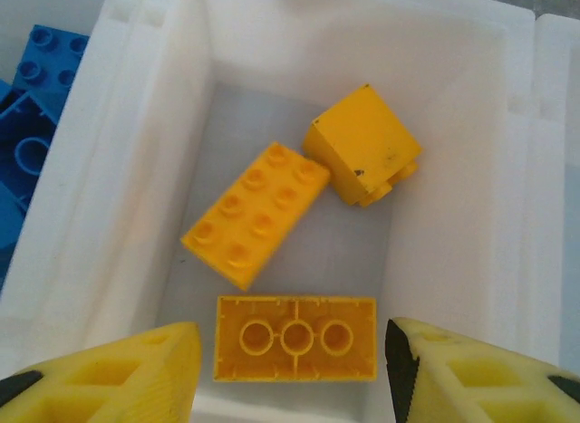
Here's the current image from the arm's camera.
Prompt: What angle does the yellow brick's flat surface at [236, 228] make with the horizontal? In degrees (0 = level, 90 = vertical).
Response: 5 deg

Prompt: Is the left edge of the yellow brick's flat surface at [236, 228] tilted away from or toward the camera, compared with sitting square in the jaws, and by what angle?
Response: toward by 5 deg

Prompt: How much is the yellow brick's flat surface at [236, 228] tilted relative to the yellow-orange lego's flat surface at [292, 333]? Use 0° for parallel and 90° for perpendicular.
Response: 8 deg

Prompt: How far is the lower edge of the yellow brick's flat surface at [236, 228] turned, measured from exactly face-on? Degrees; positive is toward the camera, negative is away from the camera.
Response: 13

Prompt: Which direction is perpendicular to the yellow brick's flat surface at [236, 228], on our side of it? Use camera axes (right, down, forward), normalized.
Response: [0.07, -0.26, -0.96]

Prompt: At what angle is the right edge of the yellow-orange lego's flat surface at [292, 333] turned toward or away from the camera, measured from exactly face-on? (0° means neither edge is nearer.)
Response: away by 5 deg

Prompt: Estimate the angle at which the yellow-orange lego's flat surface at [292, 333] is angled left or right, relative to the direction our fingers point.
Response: right by 7 deg

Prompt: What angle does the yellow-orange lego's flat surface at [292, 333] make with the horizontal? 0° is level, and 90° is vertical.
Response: 3 deg

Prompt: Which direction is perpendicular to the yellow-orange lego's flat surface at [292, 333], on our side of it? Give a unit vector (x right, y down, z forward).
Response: [0.08, -0.13, -0.99]

